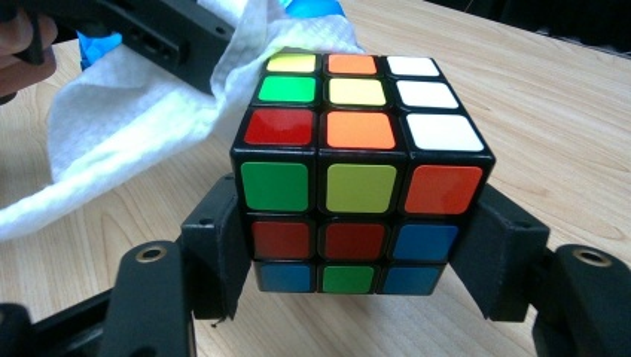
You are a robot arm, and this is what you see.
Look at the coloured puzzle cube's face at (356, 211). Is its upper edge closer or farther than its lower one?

Closer.

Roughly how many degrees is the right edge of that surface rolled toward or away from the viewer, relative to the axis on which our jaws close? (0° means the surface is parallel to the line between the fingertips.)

0 degrees.

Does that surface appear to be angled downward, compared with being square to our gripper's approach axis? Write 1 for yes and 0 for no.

1

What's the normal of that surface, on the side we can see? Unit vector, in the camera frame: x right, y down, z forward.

[0.00, 0.61, -0.79]

